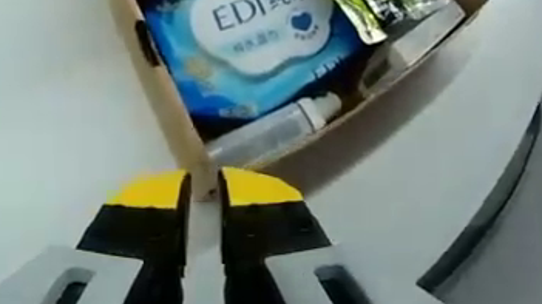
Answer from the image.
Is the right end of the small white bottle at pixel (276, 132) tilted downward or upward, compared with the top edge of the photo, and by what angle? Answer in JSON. {"direction": "up", "degrees": 26}
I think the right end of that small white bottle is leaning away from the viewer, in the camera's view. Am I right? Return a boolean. True
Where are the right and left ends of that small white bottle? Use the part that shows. (340, 99) and (211, 162)
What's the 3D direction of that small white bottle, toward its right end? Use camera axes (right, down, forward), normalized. [0.84, -0.42, 0.35]
